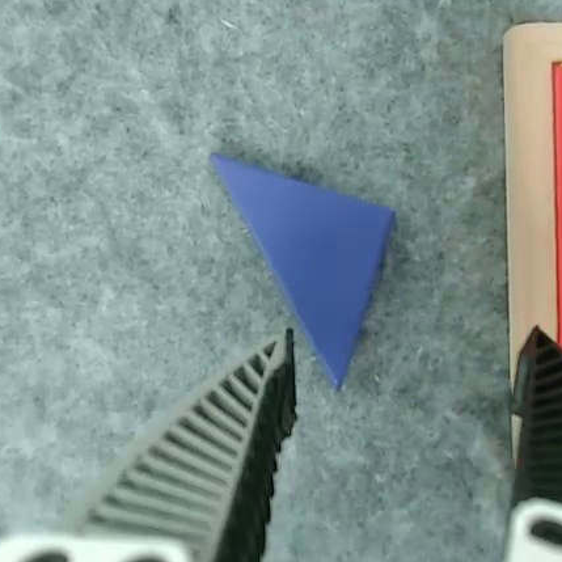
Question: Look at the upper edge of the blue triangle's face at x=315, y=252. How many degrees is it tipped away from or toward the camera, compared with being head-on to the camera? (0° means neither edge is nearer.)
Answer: toward by 1°

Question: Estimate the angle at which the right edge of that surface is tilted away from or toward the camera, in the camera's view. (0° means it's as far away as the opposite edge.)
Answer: 0°

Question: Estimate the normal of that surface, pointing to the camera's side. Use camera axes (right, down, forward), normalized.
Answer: x=-0.05, y=0.06, z=-1.00

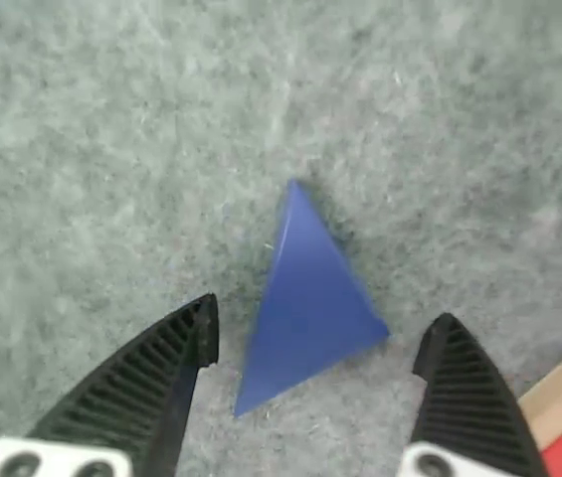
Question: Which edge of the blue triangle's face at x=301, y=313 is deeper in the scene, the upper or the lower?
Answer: lower

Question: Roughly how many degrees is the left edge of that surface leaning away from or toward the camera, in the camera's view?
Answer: toward by 3°

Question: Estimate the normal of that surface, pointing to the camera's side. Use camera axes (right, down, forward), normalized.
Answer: x=0.00, y=0.26, z=-0.97

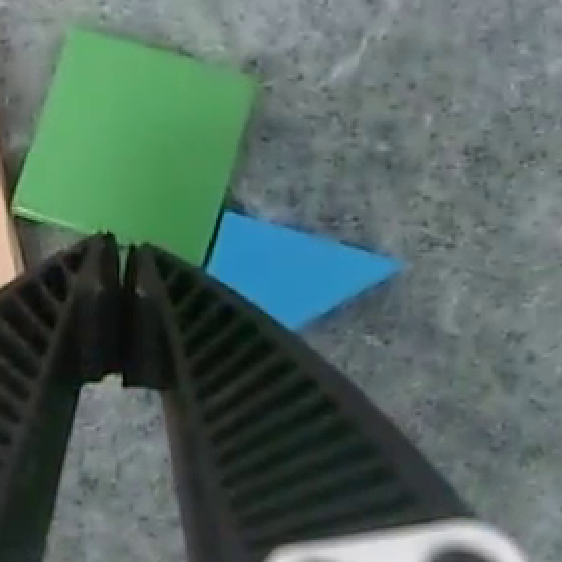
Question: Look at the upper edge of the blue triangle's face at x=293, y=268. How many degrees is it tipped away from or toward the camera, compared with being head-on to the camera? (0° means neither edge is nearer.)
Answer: toward by 2°

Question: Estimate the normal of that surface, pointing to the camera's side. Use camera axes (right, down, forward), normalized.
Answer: x=0.19, y=0.04, z=-0.98

